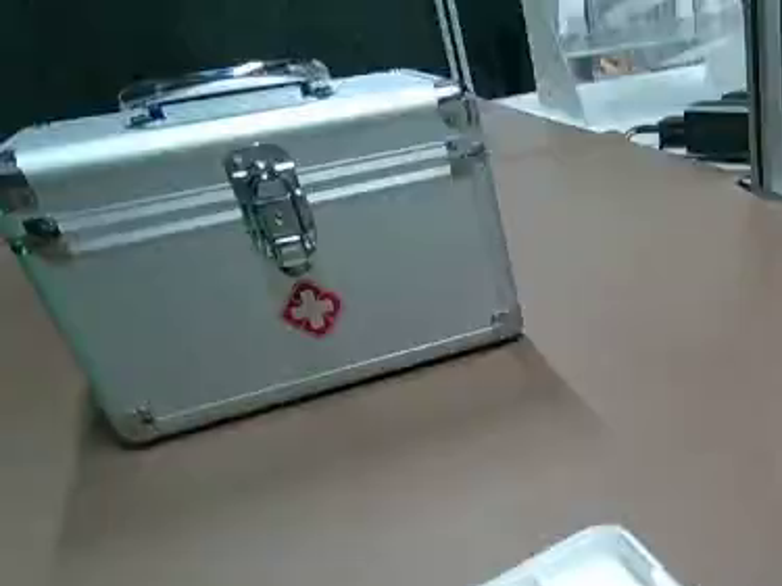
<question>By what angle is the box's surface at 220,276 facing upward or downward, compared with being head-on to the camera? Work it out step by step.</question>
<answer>Normal (right, down, forward): (0.18, 0.26, -0.95)
Result: Down by 14 degrees</answer>
